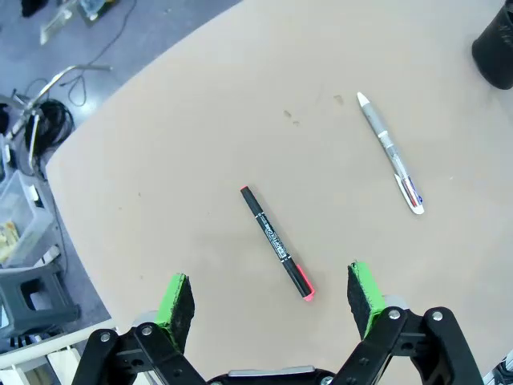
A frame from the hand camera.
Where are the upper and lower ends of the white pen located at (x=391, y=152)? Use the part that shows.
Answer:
(x=358, y=92) and (x=419, y=214)
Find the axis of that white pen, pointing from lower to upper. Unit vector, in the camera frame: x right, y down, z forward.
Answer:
[-0.41, -0.90, 0.14]
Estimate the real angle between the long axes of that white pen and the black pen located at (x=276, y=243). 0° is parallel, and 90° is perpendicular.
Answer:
8°.
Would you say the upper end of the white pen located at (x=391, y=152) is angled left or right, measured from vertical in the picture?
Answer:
Left.
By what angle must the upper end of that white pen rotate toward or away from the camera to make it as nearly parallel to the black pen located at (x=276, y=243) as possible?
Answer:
Turn it 2° toward the camera.
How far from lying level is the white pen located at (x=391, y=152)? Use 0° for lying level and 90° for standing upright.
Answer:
1°.
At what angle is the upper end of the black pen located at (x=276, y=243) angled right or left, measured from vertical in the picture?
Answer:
32° left.
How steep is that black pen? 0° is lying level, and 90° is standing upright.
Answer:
0°.
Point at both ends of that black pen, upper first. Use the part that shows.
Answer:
(x=242, y=187) and (x=311, y=299)
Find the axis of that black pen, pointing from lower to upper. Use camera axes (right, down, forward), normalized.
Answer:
[-0.52, -0.84, 0.15]
